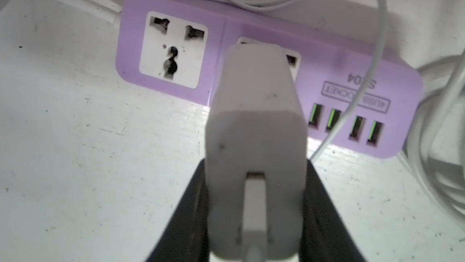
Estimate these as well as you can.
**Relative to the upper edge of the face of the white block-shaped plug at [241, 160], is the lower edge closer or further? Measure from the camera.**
Further

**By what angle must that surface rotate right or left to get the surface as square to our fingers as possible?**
Turn it right by 2 deg

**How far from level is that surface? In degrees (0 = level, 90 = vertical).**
5 deg

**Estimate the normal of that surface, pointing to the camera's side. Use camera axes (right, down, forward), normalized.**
[-0.09, 0.52, -0.85]

